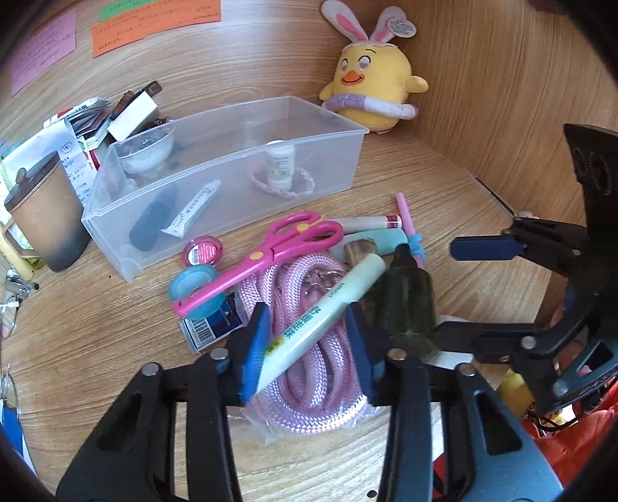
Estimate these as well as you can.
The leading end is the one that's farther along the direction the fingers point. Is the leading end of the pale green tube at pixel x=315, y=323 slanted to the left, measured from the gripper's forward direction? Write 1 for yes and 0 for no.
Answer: 0
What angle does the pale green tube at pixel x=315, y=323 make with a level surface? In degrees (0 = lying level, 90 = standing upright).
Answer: 1 deg
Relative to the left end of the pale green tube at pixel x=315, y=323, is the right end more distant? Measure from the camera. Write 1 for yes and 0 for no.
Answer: 1
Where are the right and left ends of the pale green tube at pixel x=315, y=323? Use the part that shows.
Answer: x=379, y=256 and x=248, y=386
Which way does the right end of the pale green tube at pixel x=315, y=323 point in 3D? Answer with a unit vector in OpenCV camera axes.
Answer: (0.67, -0.54, 0.51)
